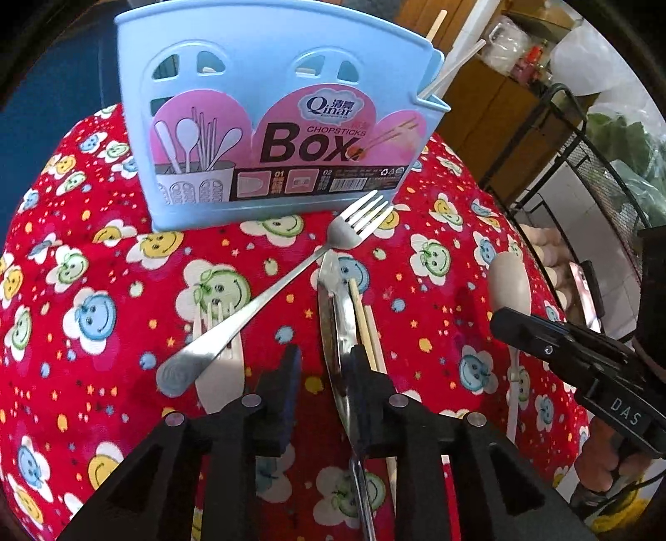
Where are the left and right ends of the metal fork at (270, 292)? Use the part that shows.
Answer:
(160, 390) and (387, 199)
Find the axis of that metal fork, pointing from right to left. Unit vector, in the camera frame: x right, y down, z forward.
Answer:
[-0.62, 0.56, -0.54]
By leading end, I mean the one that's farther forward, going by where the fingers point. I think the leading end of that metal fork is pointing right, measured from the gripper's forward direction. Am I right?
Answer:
yes
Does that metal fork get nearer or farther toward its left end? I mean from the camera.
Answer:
nearer
